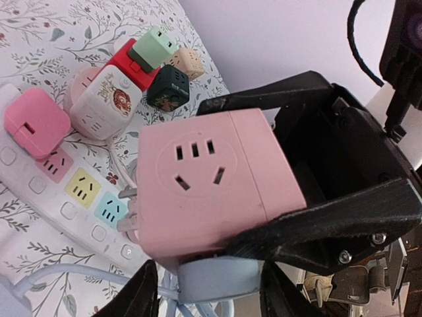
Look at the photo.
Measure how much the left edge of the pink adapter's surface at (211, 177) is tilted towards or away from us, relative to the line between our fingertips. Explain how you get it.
Normal (right, down, forward): x=-0.04, y=-0.63, z=-0.78
Line between the fingertips: x=1.00, y=0.00, z=0.01
Result: Away by 3 degrees.
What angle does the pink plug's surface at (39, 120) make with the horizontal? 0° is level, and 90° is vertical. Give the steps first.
Normal (right, down, forward): x=0.76, y=-0.23, z=-0.61
Up: x=0.78, y=-0.28, z=-0.56
Result: 4 degrees.
